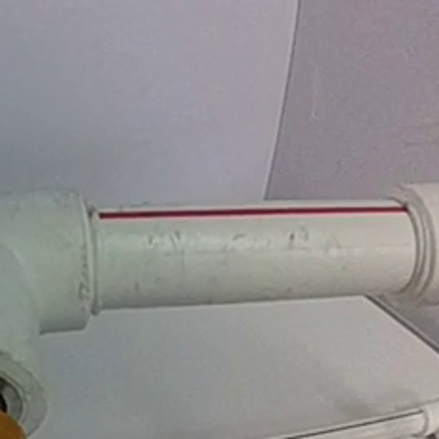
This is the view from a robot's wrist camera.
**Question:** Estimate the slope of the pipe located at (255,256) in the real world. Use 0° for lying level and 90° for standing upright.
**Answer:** 1 degree

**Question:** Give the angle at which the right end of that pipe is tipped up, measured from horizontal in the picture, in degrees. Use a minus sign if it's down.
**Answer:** 3

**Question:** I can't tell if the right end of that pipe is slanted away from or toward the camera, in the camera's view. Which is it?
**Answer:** Away

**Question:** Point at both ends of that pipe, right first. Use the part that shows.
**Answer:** (416,247) and (95,264)

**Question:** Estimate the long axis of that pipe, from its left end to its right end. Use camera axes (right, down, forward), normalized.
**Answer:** (0.94, -0.04, 0.34)

